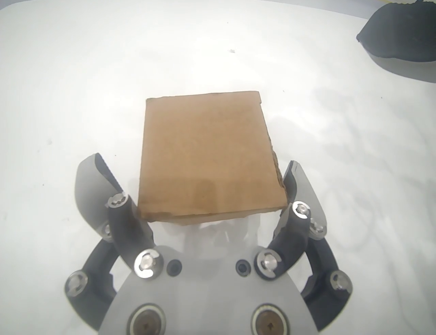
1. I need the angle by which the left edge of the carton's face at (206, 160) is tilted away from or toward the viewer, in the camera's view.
0 degrees
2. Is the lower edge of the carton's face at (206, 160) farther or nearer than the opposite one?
nearer
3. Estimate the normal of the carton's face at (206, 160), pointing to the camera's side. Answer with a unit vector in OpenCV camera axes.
(0.06, -0.31, -0.95)
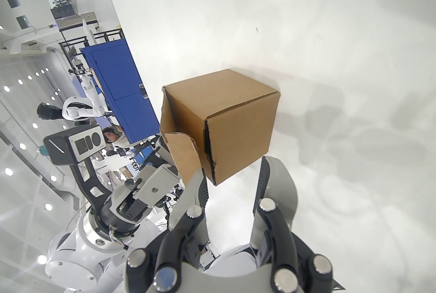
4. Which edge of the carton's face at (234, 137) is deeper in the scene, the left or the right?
right
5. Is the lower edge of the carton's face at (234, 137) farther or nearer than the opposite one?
farther
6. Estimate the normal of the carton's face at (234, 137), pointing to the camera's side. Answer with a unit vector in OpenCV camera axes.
(0.64, 0.41, -0.65)
